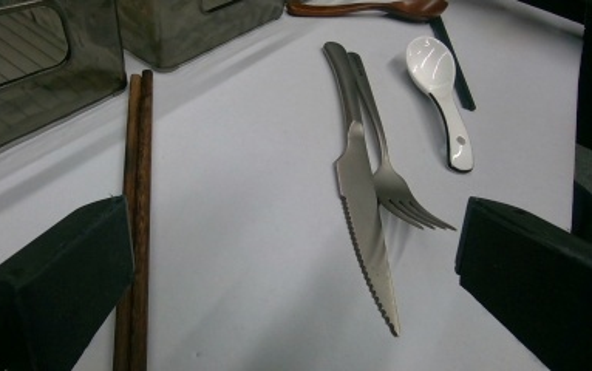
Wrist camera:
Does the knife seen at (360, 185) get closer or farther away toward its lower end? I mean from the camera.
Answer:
Closer
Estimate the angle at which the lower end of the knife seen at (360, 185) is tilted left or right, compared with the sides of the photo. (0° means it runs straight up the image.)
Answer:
8 degrees right
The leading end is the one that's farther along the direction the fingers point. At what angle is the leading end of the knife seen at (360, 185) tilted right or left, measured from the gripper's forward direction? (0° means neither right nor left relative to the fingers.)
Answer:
5 degrees right
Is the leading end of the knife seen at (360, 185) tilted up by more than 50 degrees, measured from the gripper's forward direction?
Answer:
No
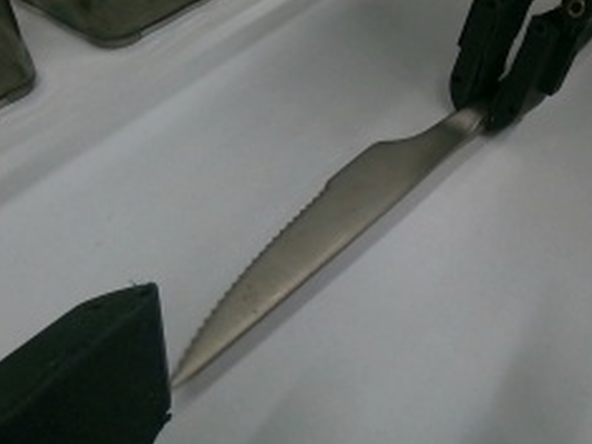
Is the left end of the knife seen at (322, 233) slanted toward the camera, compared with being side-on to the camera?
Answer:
Yes
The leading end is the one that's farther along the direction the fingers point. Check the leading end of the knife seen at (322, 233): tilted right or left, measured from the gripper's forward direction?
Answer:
Right
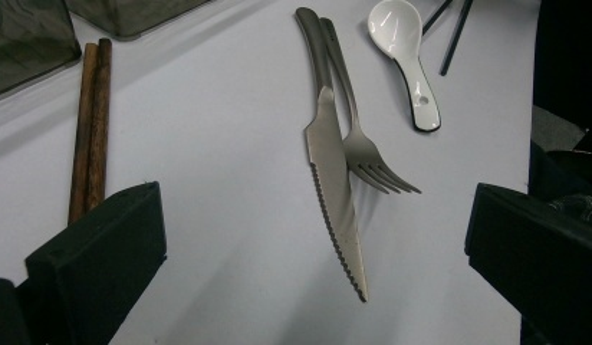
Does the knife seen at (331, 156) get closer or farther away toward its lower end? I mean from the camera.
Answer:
Closer
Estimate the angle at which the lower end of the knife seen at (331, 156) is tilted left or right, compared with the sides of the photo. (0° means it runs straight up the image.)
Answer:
8 degrees right
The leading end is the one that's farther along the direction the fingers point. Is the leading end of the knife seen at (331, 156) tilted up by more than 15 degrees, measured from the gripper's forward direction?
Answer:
Yes
